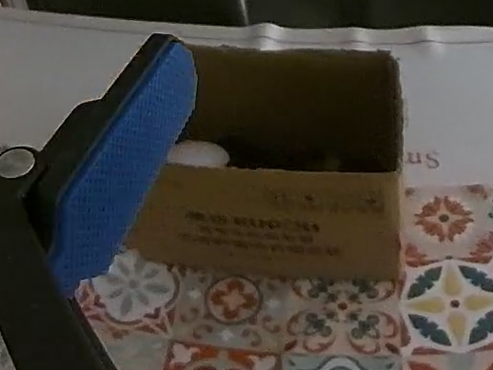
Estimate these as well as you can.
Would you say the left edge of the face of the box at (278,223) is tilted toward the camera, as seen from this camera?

no

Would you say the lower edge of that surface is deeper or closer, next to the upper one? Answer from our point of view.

deeper

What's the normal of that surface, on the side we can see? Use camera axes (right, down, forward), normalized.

(-0.18, 0.77, -0.62)

